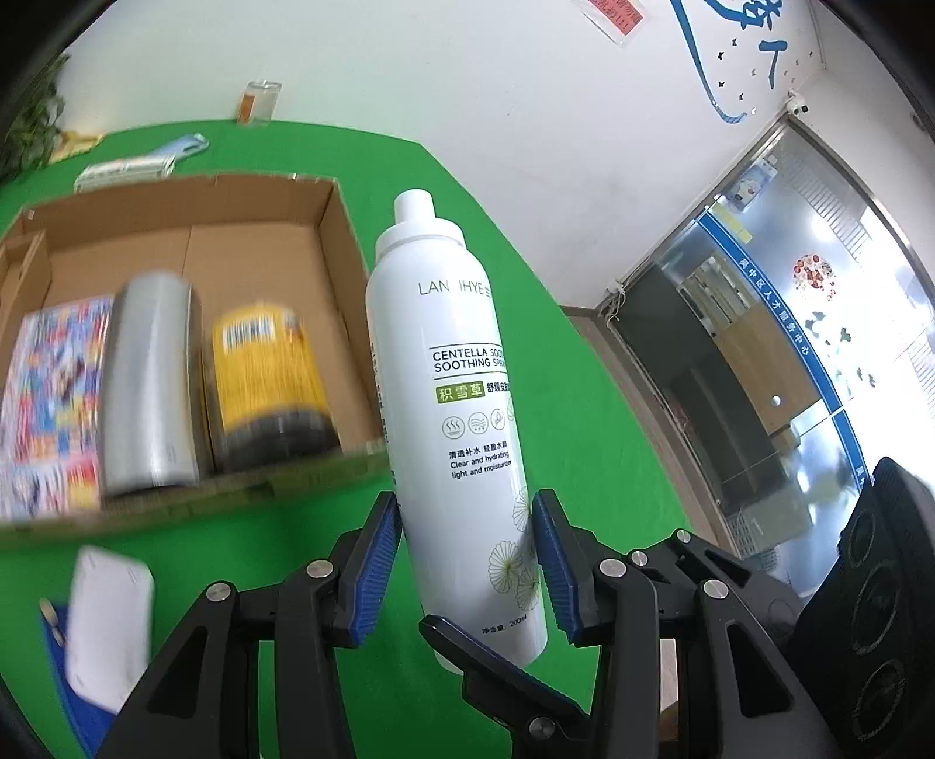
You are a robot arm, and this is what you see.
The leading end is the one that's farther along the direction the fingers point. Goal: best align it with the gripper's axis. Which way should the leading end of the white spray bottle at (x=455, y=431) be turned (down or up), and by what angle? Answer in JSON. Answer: {"turn": "down", "degrees": 72}
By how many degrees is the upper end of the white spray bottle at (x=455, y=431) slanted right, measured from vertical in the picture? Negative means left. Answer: -11
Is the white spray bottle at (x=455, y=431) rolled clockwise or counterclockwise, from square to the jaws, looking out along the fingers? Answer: Counterclockwise.
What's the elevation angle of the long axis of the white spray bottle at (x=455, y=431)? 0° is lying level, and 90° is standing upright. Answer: 22°.
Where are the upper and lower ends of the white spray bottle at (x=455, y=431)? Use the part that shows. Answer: (x=410, y=190) and (x=505, y=670)
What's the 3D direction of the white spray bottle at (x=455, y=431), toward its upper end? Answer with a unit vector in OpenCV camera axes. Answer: [-0.19, -0.97, 0.12]
